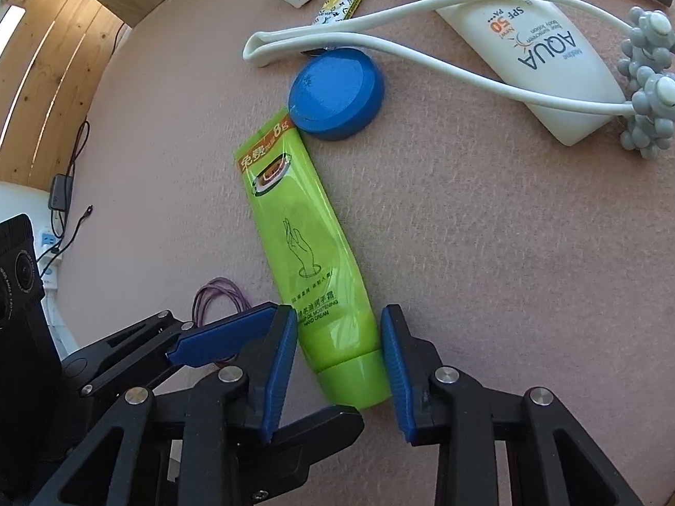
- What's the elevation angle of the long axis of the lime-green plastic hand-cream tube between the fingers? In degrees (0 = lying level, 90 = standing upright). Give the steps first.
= Ends: upper (262, 116); lower (364, 408)
Axis, lower to upper (right, down, forward): [-0.34, -0.87, 0.35]
Up: [-0.49, -0.09, -0.87]
Result: 4 degrees
